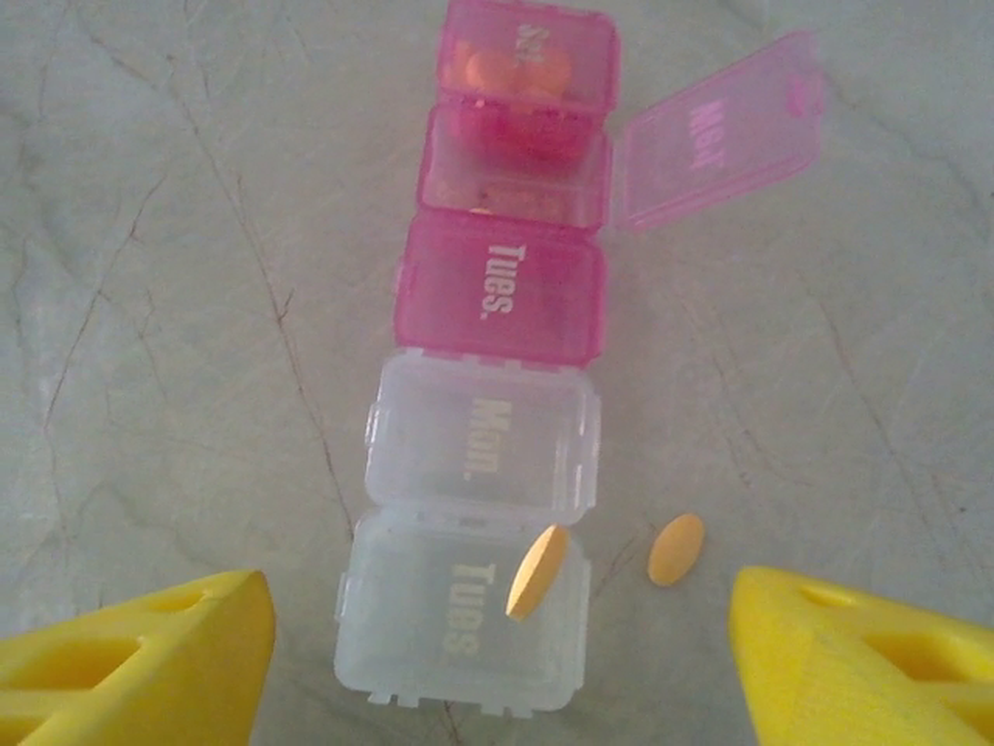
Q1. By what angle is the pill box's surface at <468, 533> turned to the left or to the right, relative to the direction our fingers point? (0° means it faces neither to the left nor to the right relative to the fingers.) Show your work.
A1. Normal (right, down, forward): (0.04, -0.26, -0.97)
Fingers: (-0.01, -0.44, 0.90)
Result: 3 degrees right.

